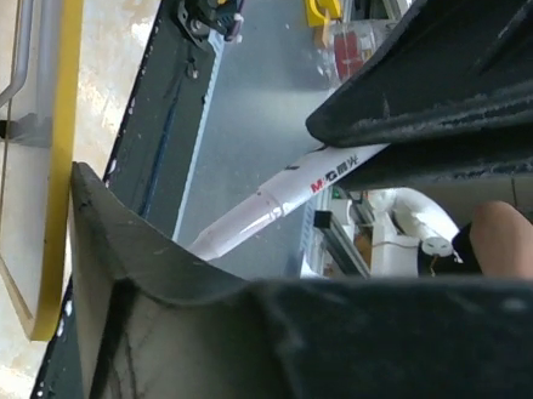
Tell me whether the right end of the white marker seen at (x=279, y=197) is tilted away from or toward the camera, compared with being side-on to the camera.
away
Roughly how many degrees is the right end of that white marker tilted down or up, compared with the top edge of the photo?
33° up
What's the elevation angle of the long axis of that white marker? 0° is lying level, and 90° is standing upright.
42°
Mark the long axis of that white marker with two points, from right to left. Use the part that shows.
(x=376, y=134) and (x=191, y=254)
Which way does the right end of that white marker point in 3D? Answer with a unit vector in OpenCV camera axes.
[0.79, -0.57, 0.20]
